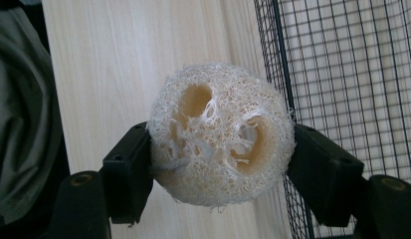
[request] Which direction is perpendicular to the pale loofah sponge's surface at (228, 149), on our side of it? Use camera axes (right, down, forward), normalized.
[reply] [0.00, -0.11, -0.99]
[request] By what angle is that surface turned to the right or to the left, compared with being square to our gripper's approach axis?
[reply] to the left by 2°
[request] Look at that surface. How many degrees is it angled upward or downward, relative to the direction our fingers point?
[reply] upward by 23°
